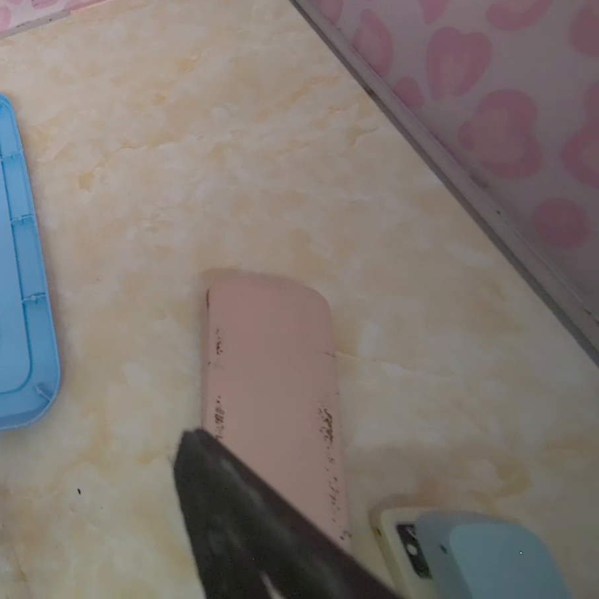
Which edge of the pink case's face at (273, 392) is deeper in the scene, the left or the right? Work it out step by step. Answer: Normal (right, down, forward): [0.23, -0.42, -0.88]
Result: Right
